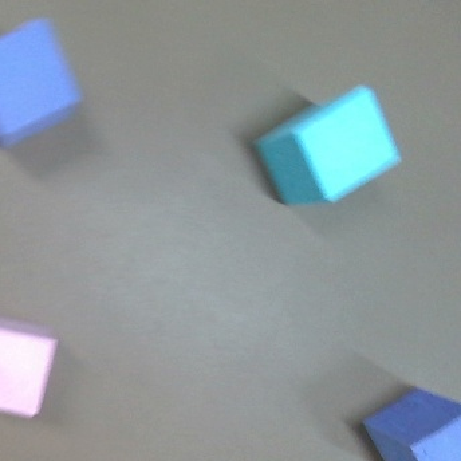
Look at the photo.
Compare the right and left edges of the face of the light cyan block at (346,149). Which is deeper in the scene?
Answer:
the right edge
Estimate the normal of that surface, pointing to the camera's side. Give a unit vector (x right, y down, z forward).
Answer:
(0.42, 0.00, -0.91)
